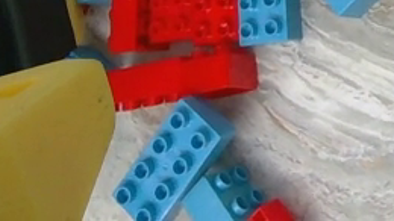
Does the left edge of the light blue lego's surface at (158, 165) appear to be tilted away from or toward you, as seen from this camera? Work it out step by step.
Normal (right, down, forward): (-0.51, 0.13, -0.85)
Result: Away
